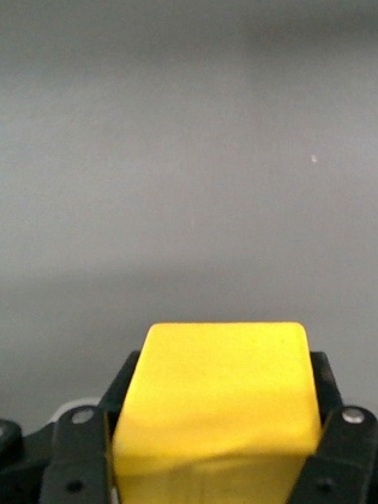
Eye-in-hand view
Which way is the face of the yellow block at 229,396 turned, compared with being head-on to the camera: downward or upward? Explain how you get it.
Normal (right, down, forward): [-0.12, -0.89, -0.44]
Result: Up

